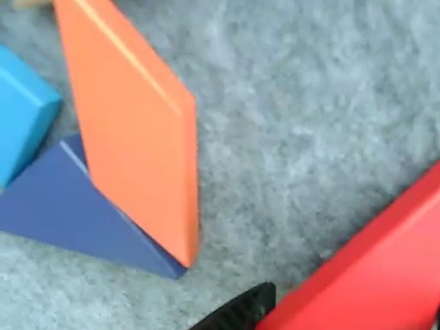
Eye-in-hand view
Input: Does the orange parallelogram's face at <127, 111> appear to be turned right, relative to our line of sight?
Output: No.
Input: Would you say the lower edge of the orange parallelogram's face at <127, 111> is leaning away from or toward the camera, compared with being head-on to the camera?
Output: Away.
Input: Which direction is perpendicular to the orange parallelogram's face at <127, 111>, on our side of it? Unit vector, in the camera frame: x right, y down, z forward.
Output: [-0.32, 0.44, -0.84]
